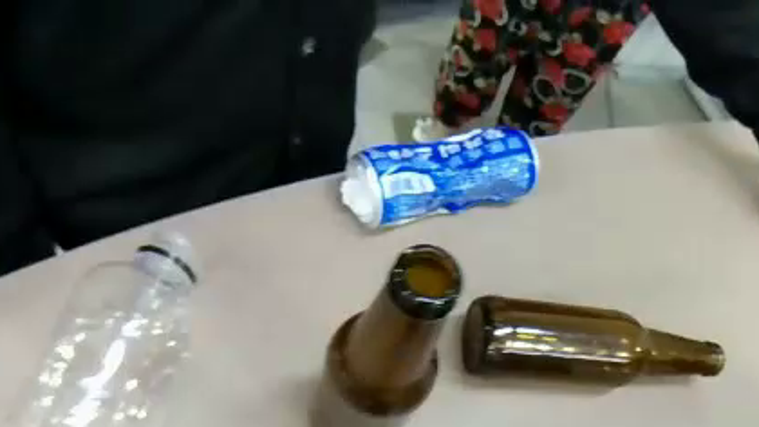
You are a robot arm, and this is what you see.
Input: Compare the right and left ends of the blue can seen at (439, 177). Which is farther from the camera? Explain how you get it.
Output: Ends: left (342, 196); right (538, 161)
Axis, right to left (right, down, forward): x=-0.92, y=0.20, z=-0.34
Result: The right end
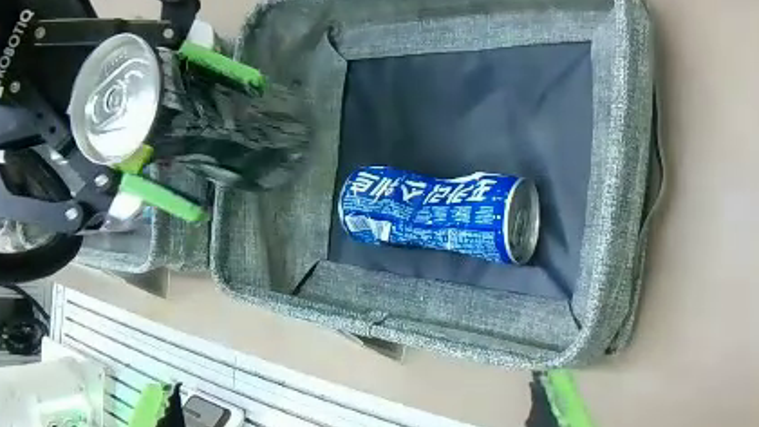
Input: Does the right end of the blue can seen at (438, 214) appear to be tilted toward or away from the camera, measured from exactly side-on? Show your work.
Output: Ends: right (539, 226); left (338, 201)
Axis, left to right (right, down, forward): x=0.80, y=0.10, z=-0.59
Result: Toward the camera
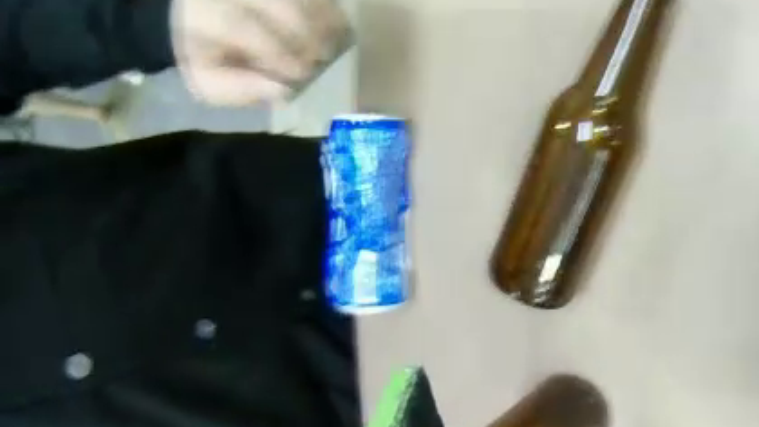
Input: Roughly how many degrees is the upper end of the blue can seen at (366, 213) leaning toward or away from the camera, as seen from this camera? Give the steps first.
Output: Ends: upper (364, 114); lower (371, 313)
Axis, lower to upper (right, down, forward): x=-0.03, y=-0.99, z=-0.17
Result: 10 degrees toward the camera
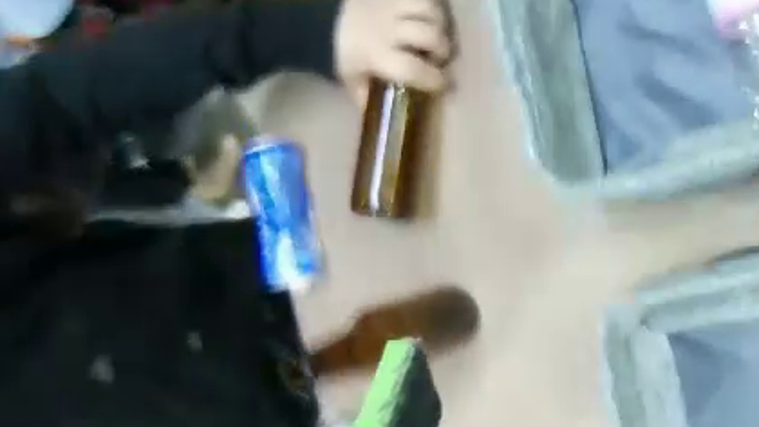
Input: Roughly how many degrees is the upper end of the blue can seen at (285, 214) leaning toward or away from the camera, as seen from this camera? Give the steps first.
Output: Ends: upper (271, 137); lower (301, 291)
Axis, lower to upper (right, down, forward): x=-0.20, y=-0.98, z=0.05
Result: 4 degrees away from the camera
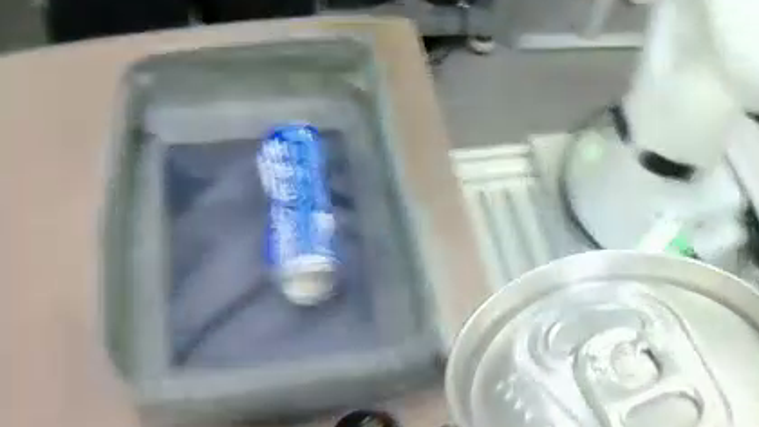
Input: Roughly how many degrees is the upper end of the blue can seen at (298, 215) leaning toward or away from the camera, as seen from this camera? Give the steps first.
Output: Ends: upper (286, 125); lower (313, 304)
Axis, lower to upper (right, down, forward): x=-0.19, y=-0.82, z=0.54
Result: 34 degrees away from the camera
